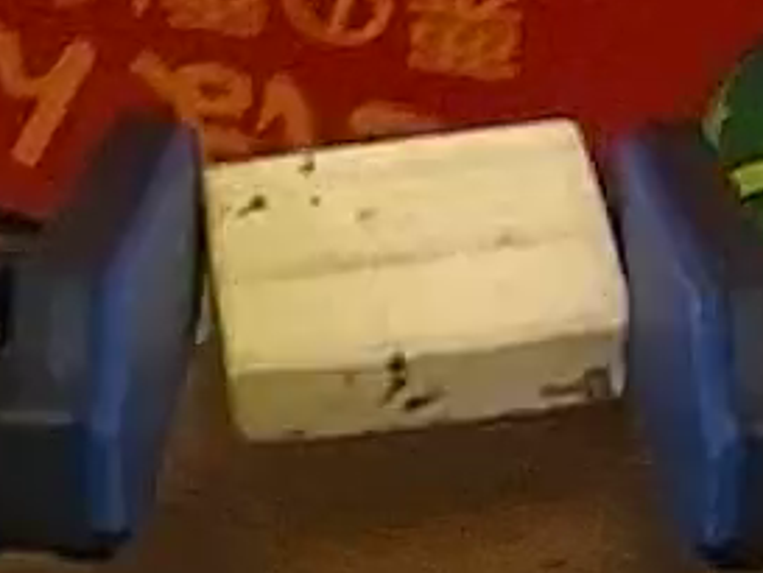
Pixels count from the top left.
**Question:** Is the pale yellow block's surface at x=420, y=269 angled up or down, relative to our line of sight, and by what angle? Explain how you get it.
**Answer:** Normal (right, down, forward): x=-0.08, y=-0.66, z=-0.75
Result: Up by 42 deg.

